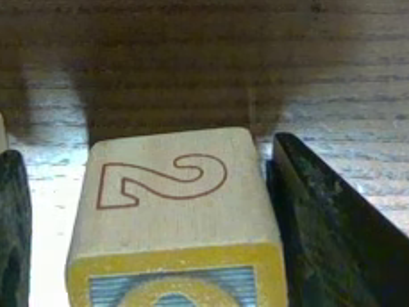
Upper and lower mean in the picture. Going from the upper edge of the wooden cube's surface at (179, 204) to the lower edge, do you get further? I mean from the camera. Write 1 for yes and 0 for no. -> 0
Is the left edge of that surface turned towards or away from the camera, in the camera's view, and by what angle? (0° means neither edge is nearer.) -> 4° away from the camera
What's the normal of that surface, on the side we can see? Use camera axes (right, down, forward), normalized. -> [-0.03, -0.85, -0.52]
